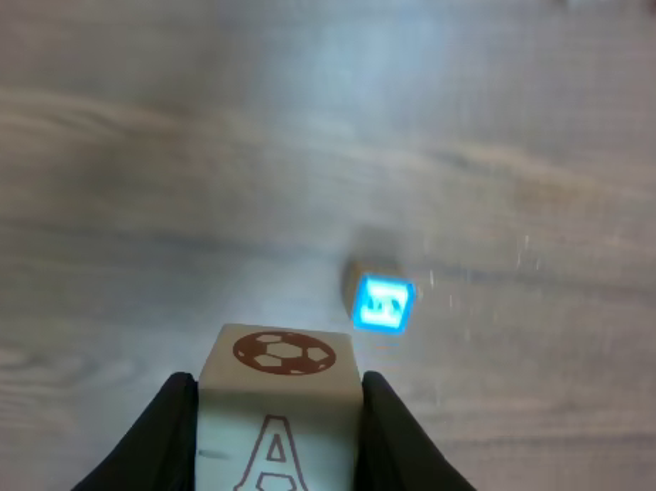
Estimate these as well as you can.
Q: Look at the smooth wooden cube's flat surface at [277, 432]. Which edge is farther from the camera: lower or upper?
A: lower
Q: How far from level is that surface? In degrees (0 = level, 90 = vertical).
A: 12°
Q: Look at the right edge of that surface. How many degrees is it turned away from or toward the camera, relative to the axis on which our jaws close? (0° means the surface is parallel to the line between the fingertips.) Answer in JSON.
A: {"direction": "toward", "degrees": 2}
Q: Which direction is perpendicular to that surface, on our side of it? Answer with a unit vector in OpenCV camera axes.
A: (0.10, 0.11, -0.99)
